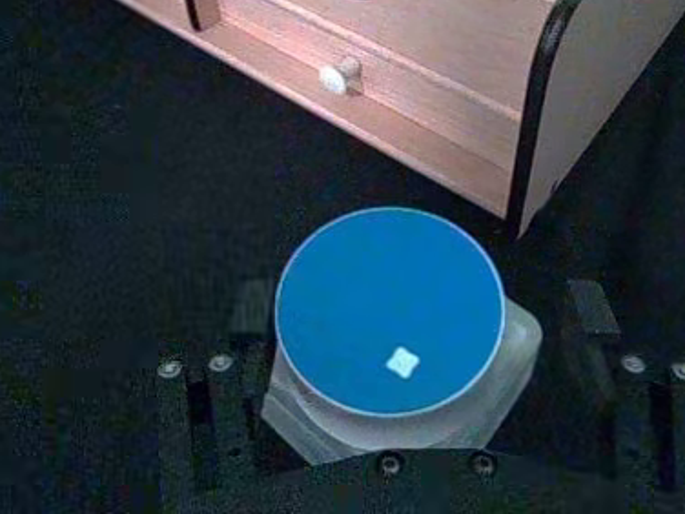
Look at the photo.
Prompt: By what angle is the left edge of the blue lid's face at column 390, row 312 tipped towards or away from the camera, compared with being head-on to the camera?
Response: away by 1 degree

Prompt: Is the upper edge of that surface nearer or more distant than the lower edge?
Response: more distant

